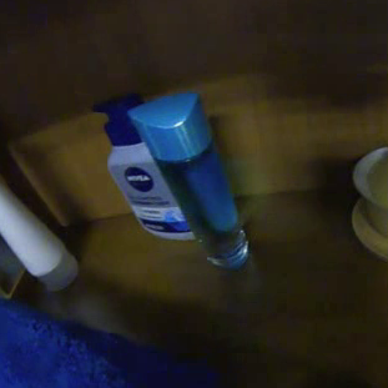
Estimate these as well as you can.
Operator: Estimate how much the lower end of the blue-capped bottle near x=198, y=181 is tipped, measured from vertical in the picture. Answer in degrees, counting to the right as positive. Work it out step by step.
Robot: Ends: lower x=235, y=267; upper x=164, y=96
Result: 22
